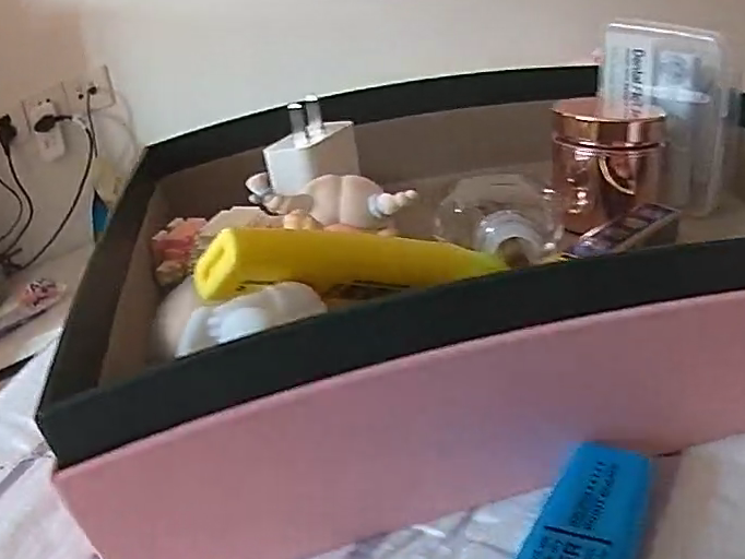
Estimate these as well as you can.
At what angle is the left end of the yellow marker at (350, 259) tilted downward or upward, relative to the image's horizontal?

upward by 2°

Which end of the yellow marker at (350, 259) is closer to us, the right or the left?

the left end

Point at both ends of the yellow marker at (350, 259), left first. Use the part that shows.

(195, 260) and (505, 269)

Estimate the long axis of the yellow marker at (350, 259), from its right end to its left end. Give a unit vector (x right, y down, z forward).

(-0.80, -0.03, -0.60)

